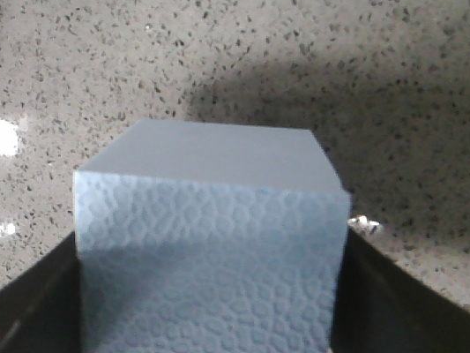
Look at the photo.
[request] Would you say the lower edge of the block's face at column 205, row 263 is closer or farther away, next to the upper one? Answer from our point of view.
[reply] Farther away
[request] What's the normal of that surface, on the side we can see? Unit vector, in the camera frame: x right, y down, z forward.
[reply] (-0.04, 0.30, -0.95)
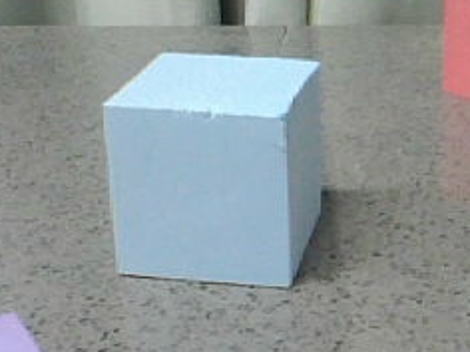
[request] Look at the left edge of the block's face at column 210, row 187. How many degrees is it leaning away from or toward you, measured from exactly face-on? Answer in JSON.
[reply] {"direction": "away", "degrees": 17}
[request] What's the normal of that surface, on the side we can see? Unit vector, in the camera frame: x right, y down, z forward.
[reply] (-0.25, 0.40, -0.88)
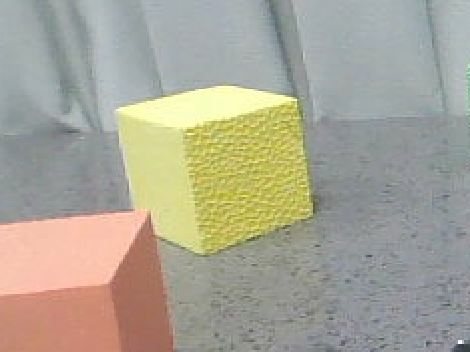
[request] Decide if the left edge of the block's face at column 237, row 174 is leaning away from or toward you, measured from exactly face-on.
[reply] Toward
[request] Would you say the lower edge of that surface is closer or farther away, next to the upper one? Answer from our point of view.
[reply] Farther away
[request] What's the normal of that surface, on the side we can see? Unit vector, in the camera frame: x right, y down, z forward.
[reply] (0.51, 0.19, -0.84)
